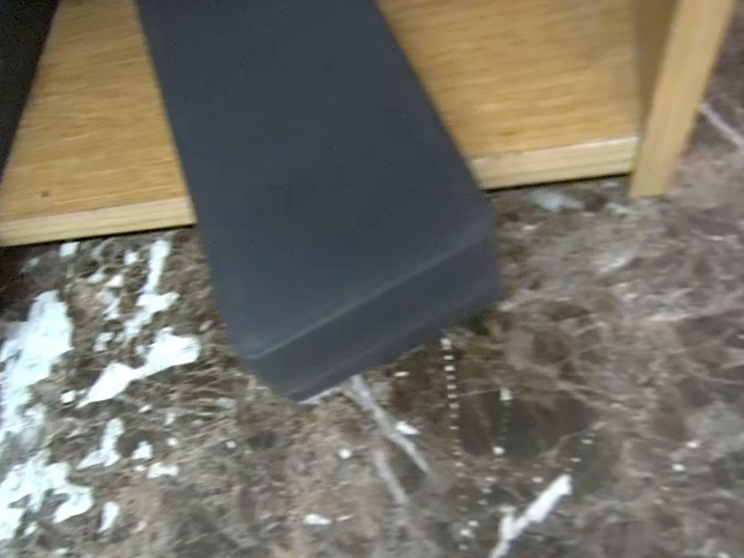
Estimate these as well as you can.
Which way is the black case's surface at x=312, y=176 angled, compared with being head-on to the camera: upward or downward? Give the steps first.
Normal (right, down, forward): [-0.29, -0.54, -0.79]
Result: Up
